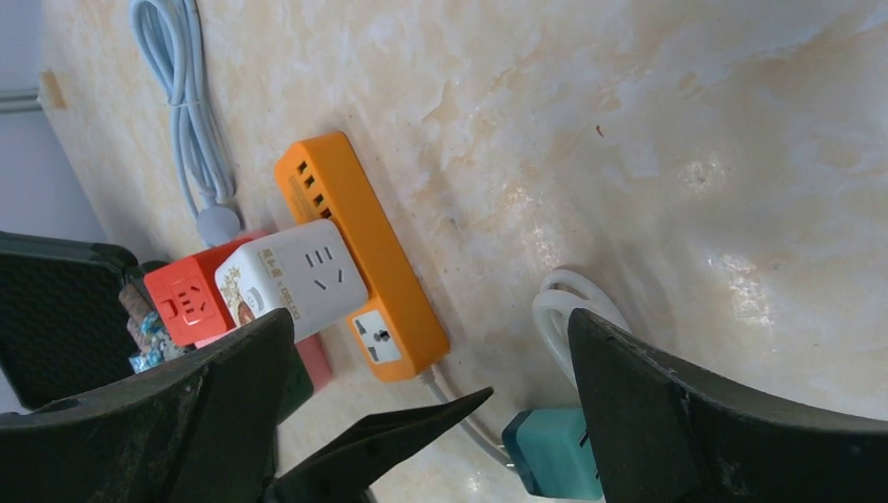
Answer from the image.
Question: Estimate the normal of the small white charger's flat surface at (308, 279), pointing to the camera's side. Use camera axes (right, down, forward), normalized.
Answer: (0.65, -0.31, -0.69)

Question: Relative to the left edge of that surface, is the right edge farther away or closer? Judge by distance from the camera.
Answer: Farther away

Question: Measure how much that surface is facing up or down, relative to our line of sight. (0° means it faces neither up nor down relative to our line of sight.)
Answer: 17 degrees up

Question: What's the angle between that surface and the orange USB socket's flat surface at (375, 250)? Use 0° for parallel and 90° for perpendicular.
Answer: 7 degrees

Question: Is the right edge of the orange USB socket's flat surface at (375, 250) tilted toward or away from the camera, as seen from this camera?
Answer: Away

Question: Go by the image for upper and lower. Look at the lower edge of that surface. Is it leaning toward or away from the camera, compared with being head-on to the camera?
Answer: Toward

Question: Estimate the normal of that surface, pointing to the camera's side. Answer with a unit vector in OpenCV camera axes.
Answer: (0.58, -0.26, -0.77)

